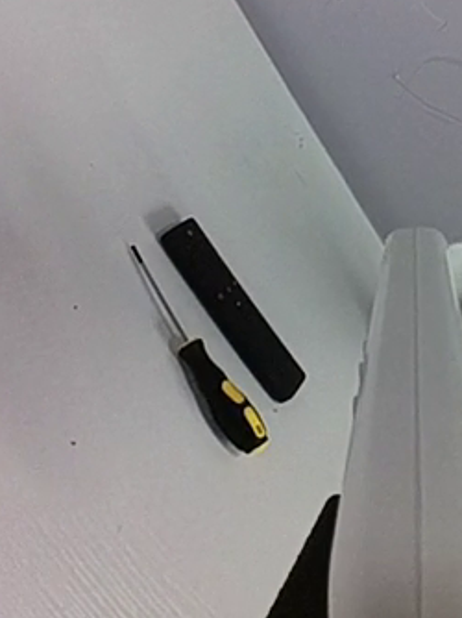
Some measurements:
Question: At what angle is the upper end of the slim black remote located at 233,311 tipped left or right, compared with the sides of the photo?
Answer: 36 degrees left

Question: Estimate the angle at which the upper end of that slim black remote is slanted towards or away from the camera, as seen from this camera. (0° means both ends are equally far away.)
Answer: 5 degrees towards the camera

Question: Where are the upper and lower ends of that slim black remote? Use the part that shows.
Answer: 174,225 and 295,394

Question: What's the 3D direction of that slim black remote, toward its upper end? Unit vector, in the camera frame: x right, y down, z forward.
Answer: (-0.58, -0.81, -0.09)

